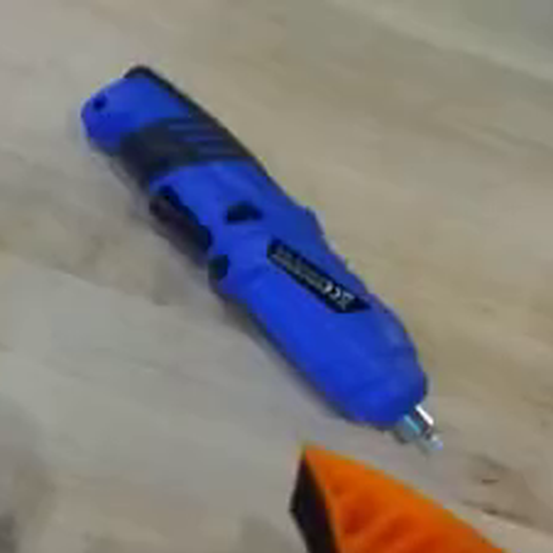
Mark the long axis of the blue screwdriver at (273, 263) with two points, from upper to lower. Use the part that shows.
(113, 76) and (433, 450)

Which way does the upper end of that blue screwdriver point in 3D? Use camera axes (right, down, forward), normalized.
(-0.64, -0.76, 0.04)

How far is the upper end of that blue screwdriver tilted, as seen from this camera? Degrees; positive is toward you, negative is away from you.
-3

